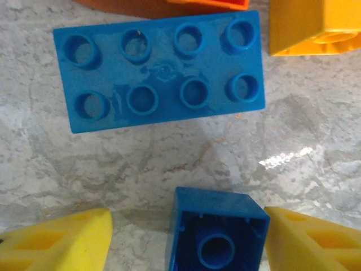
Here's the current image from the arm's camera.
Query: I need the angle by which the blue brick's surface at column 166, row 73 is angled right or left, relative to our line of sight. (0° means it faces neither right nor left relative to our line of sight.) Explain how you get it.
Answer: Normal (right, down, forward): (0.06, 0.13, -0.99)
Result: 0 degrees
